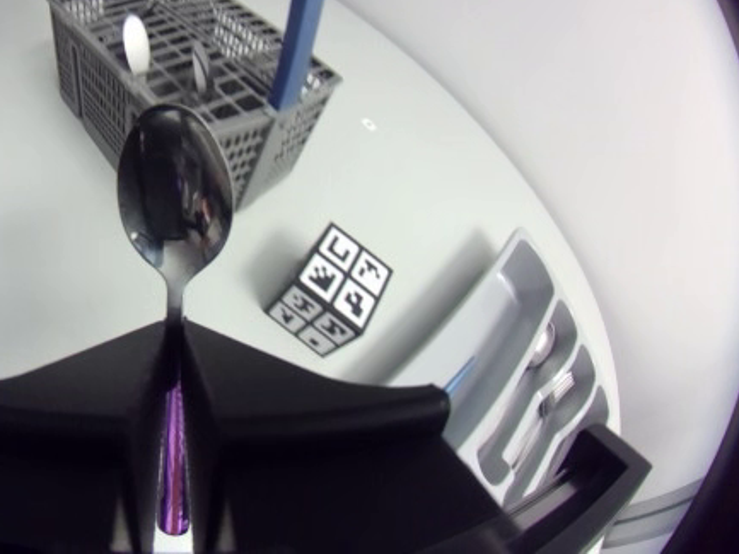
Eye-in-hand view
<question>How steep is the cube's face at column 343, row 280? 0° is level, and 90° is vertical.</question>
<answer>0 degrees</answer>
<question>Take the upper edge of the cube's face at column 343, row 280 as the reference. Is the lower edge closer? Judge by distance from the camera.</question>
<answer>yes</answer>
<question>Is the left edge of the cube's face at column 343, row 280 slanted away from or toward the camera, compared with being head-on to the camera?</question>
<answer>toward</answer>
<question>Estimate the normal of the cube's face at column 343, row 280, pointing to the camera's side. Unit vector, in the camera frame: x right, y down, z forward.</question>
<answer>(0.51, -0.41, -0.75)</answer>
